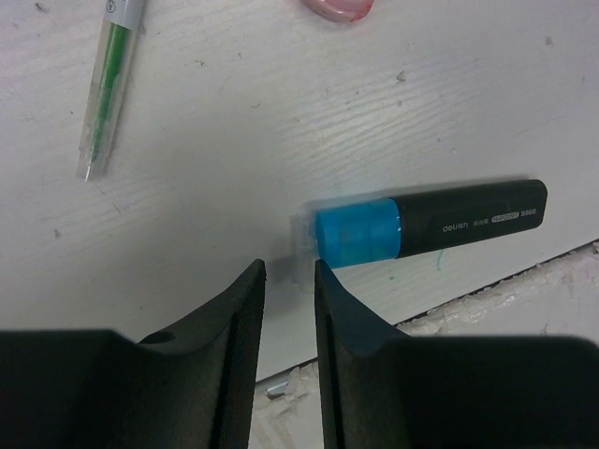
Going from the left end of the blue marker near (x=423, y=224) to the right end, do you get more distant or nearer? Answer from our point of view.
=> More distant
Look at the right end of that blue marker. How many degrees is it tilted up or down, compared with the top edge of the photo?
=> Up by 10°
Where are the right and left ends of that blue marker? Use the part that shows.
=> (x=549, y=202) and (x=316, y=243)
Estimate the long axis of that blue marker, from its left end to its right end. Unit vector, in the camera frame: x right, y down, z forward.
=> [0.98, -0.16, 0.11]
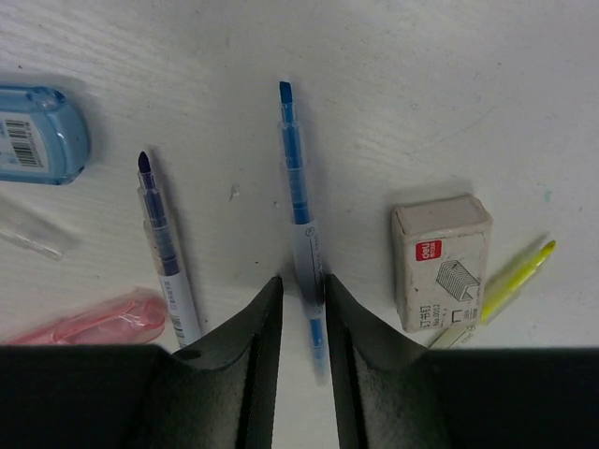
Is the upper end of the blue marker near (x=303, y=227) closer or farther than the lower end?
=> Closer
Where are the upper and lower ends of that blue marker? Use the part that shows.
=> (x=283, y=81) and (x=323, y=372)
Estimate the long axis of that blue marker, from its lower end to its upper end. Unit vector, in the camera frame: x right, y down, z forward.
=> [-0.12, -0.83, -0.55]
